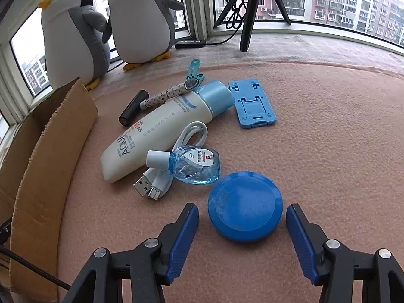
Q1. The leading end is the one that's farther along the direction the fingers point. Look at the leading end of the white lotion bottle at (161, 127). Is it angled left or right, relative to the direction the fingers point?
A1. right

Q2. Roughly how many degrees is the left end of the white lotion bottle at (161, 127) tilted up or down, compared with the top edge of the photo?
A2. down by 34°

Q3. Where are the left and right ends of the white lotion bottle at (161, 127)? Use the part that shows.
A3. (100, 173) and (228, 87)

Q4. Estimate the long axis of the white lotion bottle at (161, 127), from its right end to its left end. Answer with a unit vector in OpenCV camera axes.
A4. [-0.81, 0.57, -0.16]

